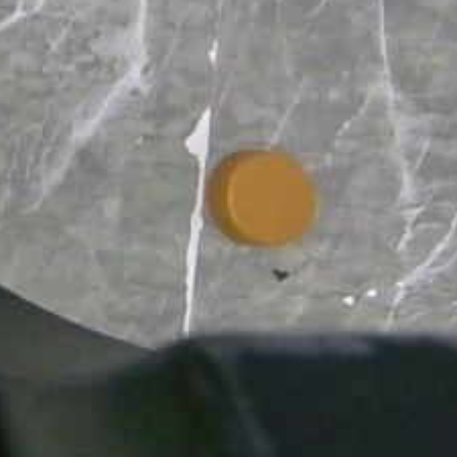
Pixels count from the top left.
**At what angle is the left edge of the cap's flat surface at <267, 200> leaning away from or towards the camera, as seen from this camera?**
33 deg towards

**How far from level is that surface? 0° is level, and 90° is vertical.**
2 deg

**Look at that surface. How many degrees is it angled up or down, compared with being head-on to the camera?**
2 deg down

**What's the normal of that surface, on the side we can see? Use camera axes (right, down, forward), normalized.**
(0.52, 0.06, -0.85)

